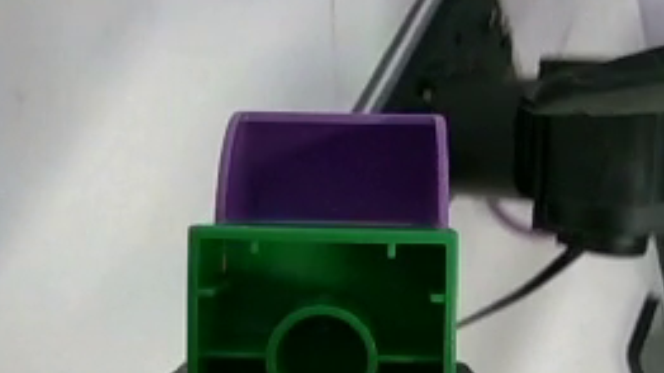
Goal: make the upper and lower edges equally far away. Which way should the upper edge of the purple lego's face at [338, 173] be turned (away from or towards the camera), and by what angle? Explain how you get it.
Normal (right, down, forward): x=-0.11, y=-0.07, z=-0.99
Result: Turn it towards the camera by 5°

